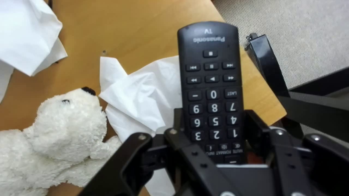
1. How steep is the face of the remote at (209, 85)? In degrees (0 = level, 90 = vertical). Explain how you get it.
Normal (right, down, forward): (0.07, -0.08, -0.99)
Up: (-0.06, 0.08, -0.99)
Result: 12 degrees
